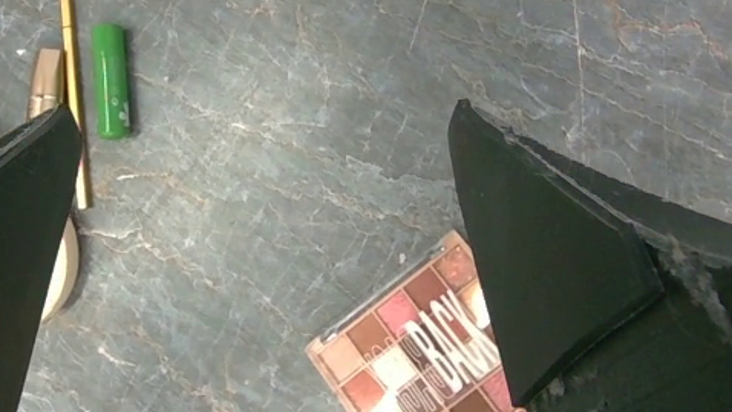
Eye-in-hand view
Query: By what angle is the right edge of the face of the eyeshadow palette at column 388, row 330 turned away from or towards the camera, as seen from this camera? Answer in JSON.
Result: {"direction": "towards", "degrees": 8}
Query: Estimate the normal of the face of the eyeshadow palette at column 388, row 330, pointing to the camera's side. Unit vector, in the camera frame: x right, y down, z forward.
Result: (-0.16, 0.02, -0.99)
